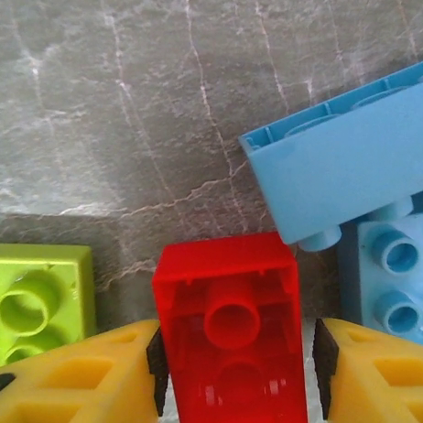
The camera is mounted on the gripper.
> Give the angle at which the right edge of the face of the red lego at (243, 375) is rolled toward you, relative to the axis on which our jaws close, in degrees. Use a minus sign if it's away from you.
0
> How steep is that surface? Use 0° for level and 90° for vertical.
12°
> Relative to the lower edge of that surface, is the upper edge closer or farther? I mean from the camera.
closer
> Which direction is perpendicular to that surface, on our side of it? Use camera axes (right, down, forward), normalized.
[-0.08, 0.09, -0.99]
